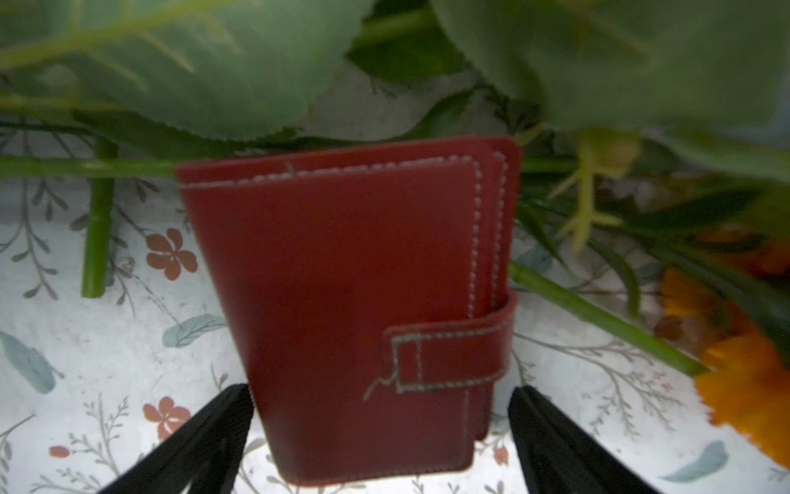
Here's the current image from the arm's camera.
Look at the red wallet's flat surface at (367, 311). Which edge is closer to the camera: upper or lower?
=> upper
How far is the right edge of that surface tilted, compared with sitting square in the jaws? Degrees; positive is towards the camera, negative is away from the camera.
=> -1
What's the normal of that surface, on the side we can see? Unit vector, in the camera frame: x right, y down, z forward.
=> x=0.05, y=0.38, z=-0.93
